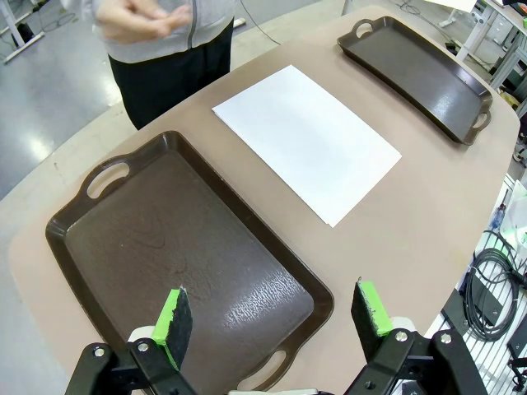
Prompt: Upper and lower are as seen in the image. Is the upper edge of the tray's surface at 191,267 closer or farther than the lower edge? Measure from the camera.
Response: farther

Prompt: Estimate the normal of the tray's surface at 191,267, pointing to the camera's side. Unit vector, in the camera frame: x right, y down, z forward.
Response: x=0.07, y=-0.41, z=-0.91

